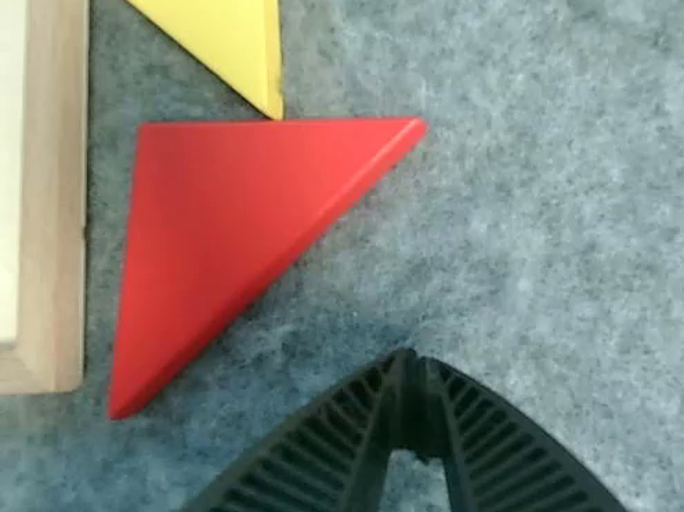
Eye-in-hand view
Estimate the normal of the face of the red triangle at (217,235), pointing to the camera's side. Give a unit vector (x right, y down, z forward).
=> (-0.40, -0.08, -0.91)
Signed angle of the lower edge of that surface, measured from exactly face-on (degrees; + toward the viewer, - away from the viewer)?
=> 8
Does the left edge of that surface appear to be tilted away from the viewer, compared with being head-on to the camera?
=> yes
